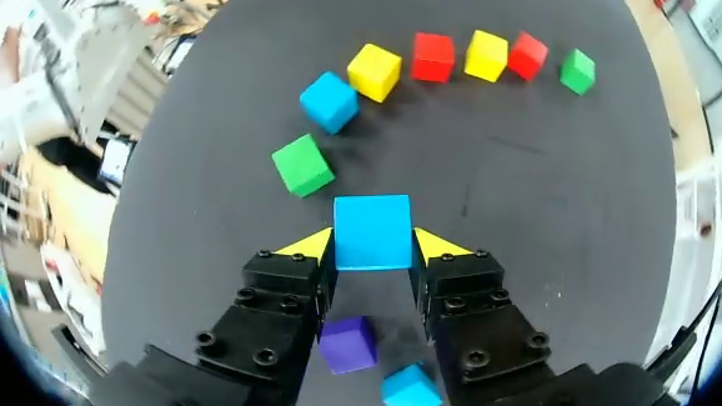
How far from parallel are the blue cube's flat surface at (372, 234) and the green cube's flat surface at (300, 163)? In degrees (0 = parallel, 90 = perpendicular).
5°.
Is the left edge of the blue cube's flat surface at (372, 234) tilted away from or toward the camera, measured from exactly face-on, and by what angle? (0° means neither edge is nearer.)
Away from the camera by 2°.
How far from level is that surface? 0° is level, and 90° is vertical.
5°.
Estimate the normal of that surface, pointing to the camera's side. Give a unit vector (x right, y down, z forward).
(-0.07, -0.21, -0.98)
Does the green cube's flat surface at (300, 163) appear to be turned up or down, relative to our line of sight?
Up.
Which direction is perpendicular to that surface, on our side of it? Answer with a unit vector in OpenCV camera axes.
(-0.06, -0.12, -0.99)
